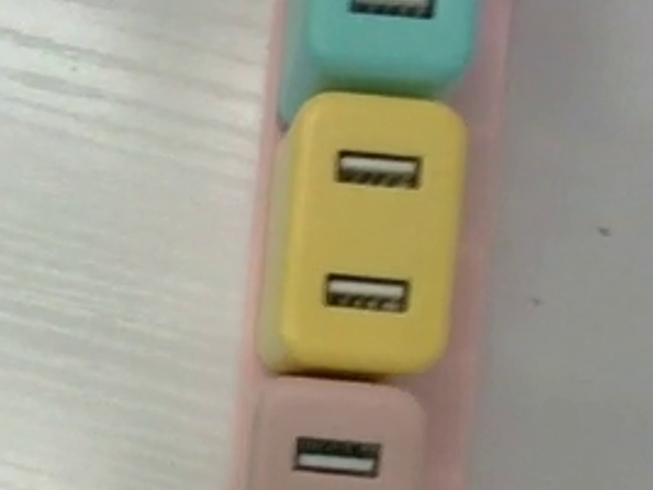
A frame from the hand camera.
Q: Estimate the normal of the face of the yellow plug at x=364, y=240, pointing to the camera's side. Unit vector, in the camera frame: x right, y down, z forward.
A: x=0.10, y=-0.14, z=-0.99
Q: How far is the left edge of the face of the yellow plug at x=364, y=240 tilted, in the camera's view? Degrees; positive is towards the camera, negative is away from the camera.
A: 8
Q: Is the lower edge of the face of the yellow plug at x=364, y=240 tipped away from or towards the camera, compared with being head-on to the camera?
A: towards
